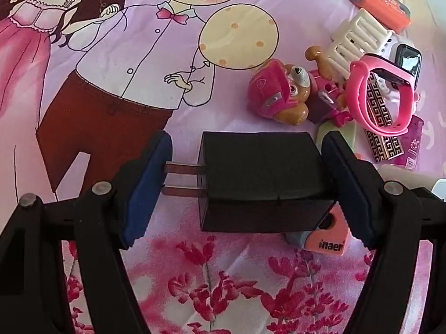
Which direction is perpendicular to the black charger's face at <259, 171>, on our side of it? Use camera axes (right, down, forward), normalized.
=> [0.01, -0.50, -0.86]
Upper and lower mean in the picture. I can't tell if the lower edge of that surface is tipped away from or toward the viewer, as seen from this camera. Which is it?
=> toward
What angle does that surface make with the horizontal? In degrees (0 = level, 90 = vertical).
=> 22 degrees
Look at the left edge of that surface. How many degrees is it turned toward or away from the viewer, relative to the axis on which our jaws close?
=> 3 degrees toward
